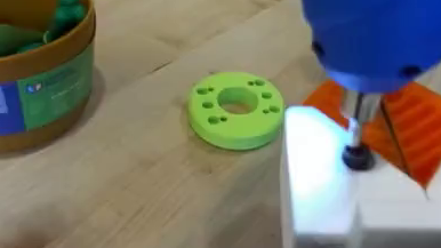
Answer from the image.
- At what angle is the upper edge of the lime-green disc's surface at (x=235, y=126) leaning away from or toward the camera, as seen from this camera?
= 42° away from the camera
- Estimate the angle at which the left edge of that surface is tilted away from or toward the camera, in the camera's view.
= 7° toward the camera
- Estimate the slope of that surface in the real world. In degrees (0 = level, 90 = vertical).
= 1°
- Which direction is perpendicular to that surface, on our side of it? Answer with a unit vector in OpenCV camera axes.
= [0.07, -0.67, -0.74]
